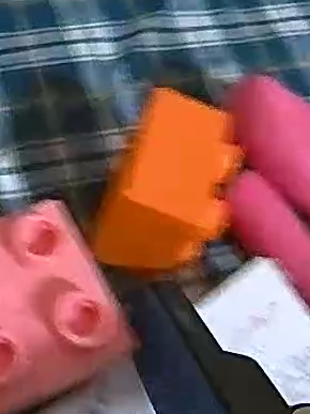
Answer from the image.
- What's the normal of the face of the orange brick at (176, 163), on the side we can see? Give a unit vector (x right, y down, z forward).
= x=0.38, y=-0.40, z=-0.84
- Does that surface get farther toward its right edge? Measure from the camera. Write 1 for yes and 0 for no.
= 1
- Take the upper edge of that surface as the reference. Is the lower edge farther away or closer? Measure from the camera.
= closer
